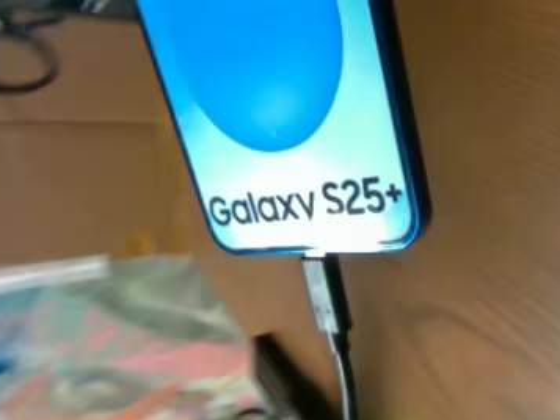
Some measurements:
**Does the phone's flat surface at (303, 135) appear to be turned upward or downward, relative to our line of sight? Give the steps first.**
Normal (right, down, forward): [-0.62, 0.38, -0.69]
Result: down

